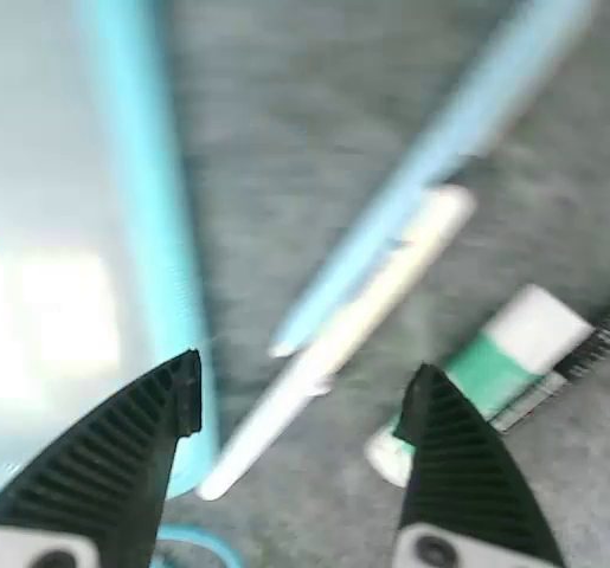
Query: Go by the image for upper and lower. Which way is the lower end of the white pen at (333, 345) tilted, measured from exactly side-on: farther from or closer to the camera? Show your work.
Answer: Ends: lower (201, 497); upper (468, 191)
Axis, upper to lower (right, down, forward): x=-0.59, y=0.75, z=0.31
Result: Farther
